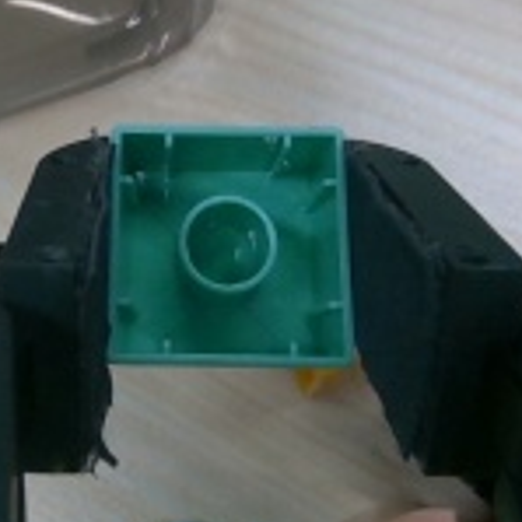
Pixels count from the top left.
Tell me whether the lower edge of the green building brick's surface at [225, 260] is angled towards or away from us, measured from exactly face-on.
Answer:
towards
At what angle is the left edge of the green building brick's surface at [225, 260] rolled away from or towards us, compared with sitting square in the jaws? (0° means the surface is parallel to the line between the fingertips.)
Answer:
6° away
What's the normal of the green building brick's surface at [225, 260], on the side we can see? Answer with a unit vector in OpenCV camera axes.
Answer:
[0.03, -0.25, -0.97]
